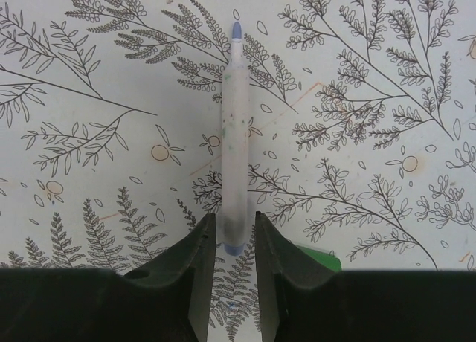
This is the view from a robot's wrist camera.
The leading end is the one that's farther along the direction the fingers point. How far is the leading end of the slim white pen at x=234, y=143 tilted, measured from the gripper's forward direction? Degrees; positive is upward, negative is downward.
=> 52
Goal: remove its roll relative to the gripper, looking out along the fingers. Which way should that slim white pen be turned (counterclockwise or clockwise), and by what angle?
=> turn it 2 degrees CCW
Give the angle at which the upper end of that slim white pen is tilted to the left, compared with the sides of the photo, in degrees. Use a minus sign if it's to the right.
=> -1
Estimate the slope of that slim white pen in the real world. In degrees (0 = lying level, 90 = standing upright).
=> 3 degrees
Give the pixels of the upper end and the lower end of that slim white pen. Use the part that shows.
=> x=237, y=21 and x=232, y=255
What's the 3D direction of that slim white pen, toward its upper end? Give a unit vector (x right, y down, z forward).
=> x=0.03, y=-0.98, z=-0.17
